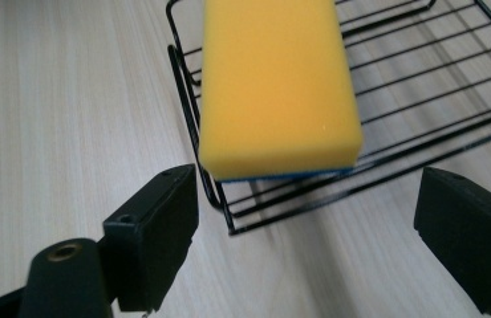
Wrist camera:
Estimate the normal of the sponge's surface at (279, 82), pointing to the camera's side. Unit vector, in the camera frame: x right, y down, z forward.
x=-0.17, y=-0.36, z=-0.92

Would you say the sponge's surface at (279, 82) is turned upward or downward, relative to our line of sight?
Up.

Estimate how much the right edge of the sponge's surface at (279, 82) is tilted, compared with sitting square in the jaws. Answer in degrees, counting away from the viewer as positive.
-4

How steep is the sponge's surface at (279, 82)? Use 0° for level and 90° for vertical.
1 deg.

